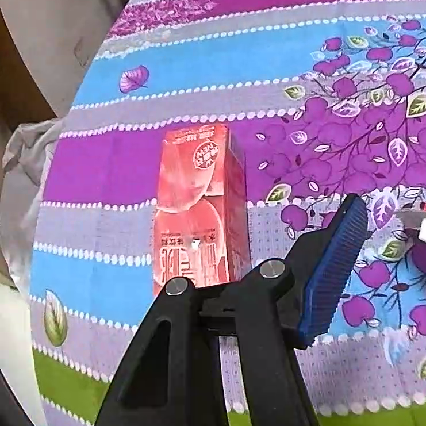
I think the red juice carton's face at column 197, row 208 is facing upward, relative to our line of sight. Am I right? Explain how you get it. Normal (right, down, forward): x=-0.43, y=-0.39, z=-0.81
Result: Yes
